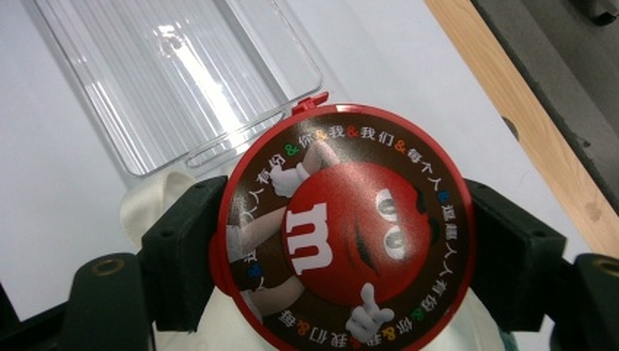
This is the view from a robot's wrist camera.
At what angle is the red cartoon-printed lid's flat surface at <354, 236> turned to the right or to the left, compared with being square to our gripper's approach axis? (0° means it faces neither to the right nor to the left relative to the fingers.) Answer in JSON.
{"direction": "right", "degrees": 2}
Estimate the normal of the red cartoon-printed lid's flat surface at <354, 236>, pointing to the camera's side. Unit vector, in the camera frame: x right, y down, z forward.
x=0.04, y=-0.05, z=-1.00
